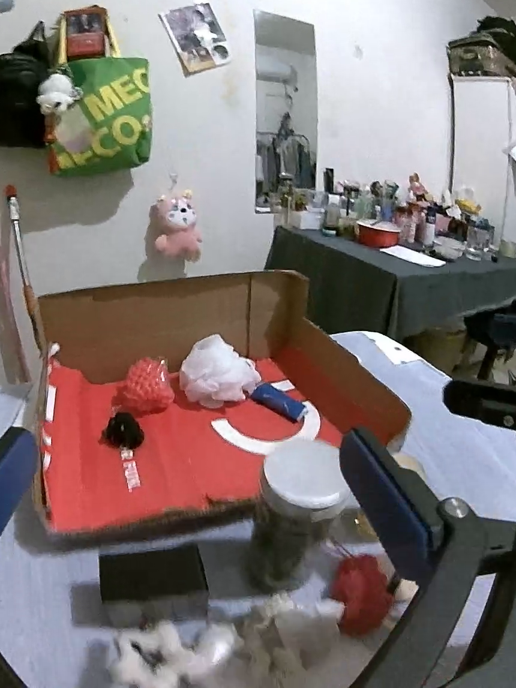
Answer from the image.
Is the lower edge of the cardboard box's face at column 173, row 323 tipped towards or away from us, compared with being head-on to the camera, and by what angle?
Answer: 23° away
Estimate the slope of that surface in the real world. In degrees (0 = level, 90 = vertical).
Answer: 87°
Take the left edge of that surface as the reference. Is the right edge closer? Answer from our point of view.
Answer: No
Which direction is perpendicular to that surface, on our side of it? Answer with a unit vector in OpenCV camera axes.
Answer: x=0.42, y=0.42, z=-0.80
